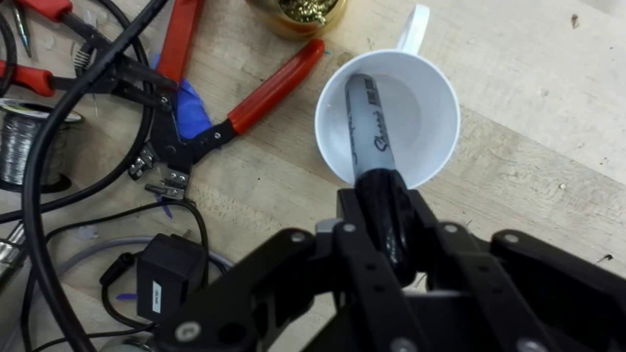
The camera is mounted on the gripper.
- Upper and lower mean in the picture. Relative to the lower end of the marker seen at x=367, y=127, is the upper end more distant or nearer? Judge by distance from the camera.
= more distant
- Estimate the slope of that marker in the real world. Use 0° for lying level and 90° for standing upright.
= 49 deg
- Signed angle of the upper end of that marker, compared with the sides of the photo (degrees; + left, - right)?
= 10
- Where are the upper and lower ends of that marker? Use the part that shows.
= x=358, y=73 and x=377, y=180
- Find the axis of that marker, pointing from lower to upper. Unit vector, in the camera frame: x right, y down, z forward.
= x=-0.03, y=-0.77, z=0.63
